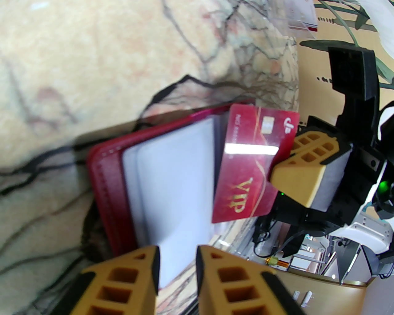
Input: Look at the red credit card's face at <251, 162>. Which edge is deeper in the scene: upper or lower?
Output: Lower.
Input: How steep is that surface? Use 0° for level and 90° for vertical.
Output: 39°.
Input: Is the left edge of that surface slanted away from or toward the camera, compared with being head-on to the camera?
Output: Toward.
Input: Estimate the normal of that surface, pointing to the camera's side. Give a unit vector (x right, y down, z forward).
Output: x=0.28, y=0.44, z=-0.85
